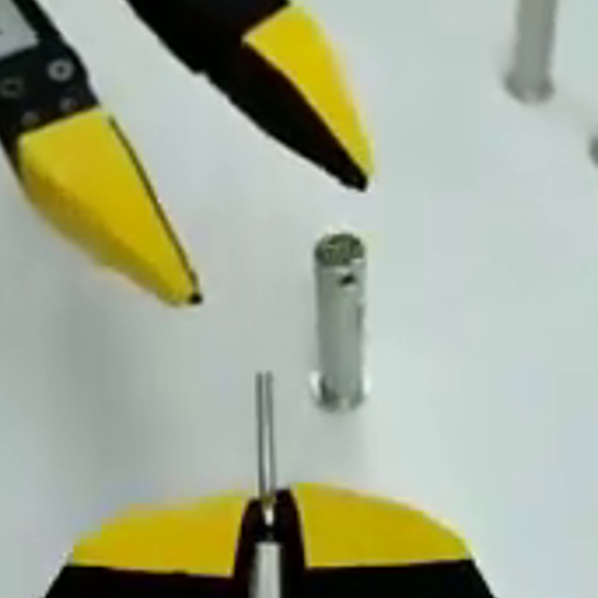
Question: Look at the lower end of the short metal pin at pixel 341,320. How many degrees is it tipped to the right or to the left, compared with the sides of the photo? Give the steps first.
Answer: Ends: lower 340,407; upper 340,232
Result: 0 degrees.

